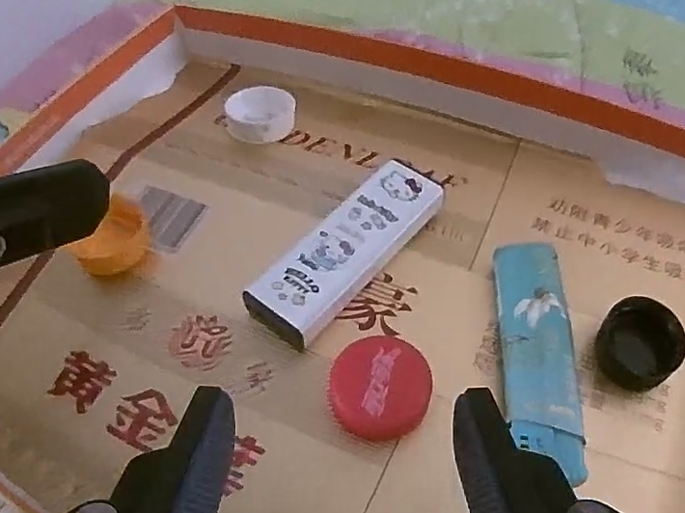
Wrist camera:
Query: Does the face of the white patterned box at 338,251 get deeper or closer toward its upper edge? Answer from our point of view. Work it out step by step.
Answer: Normal (right, down, forward): x=0.01, y=-0.58, z=-0.81
Result: Deeper.
